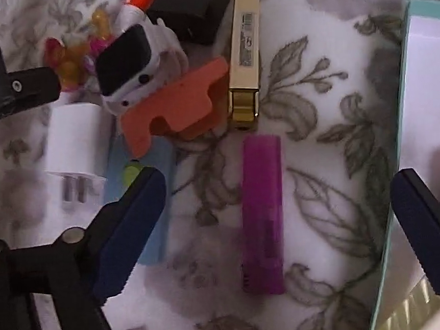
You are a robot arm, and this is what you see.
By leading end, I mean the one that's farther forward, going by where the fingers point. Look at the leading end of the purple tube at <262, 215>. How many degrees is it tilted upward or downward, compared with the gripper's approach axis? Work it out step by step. Ends: upper <261, 135>; lower <263, 294>
Axis, lower to upper (right, down, forward): [0.04, -0.98, 0.18]
Fingers: [0.16, -0.49, 0.85]
Result: Upward by 50°.
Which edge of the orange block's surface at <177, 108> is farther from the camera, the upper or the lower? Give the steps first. Normal (right, down, forward): [-0.23, -0.14, -0.96]
Result: The upper edge.
